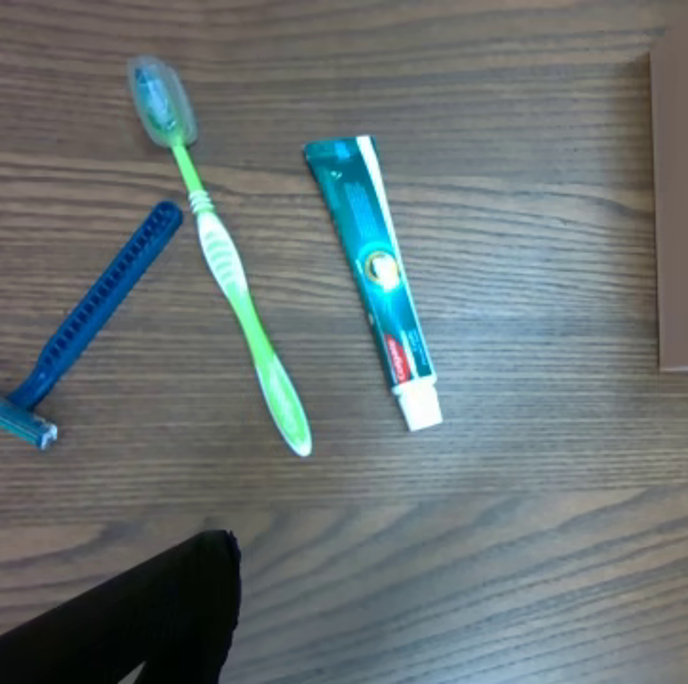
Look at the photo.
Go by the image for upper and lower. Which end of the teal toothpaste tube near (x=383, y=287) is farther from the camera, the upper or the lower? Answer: Upper
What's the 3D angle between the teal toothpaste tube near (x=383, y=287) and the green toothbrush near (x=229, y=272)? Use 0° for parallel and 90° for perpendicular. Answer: 7°
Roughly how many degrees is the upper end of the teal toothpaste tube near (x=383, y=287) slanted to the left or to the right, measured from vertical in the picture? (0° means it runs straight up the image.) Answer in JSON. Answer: {"direction": "left", "degrees": 17}
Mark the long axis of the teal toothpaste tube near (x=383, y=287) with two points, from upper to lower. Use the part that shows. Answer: (x=337, y=137) and (x=426, y=427)
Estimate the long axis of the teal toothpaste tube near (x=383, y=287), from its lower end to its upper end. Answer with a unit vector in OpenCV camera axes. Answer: [-0.27, -0.95, 0.17]
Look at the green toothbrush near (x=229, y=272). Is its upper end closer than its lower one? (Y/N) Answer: N
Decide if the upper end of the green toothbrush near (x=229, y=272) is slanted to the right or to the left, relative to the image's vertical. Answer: Left
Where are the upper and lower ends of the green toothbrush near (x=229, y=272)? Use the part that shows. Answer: (x=142, y=56) and (x=304, y=457)
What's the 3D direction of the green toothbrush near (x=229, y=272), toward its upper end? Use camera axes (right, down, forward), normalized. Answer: [-0.36, -0.93, 0.09]
